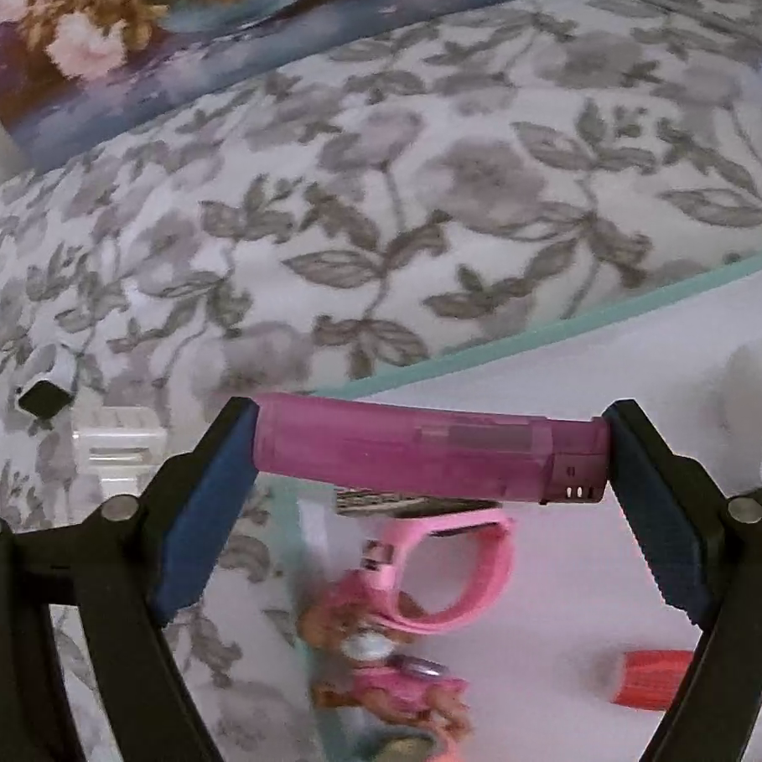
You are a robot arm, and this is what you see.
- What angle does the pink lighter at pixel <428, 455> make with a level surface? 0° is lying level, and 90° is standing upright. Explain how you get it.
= Ends: right <608, 468>; left <250, 425>
Axis, left to right (right, down, forward): (0.99, 0.13, -0.11)
Up: (-0.31, -0.29, -0.91)
Result: 14°.
